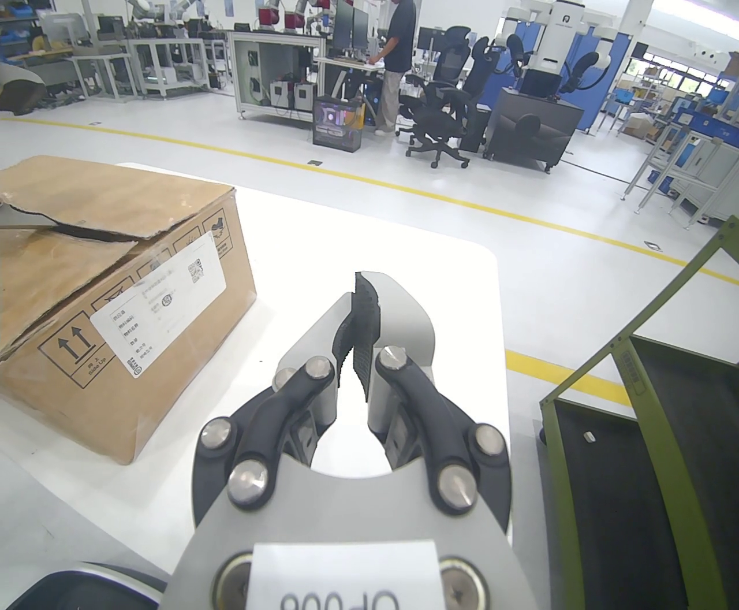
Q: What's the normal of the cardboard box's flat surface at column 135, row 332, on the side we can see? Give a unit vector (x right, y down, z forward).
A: x=0.96, y=0.25, z=-0.11
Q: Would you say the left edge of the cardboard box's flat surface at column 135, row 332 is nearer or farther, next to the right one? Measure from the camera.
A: nearer
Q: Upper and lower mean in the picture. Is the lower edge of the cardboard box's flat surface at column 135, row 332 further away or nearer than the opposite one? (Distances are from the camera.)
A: further away
